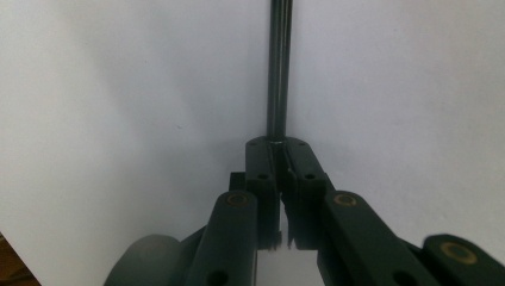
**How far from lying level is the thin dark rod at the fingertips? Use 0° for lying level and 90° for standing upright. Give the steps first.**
Ends: upper x=281, y=0; lower x=275, y=136
Axis, lower to upper (right, down, forward): x=0.02, y=-0.96, z=-0.29
Up: x=-0.04, y=0.29, z=-0.96
Result: 0 degrees

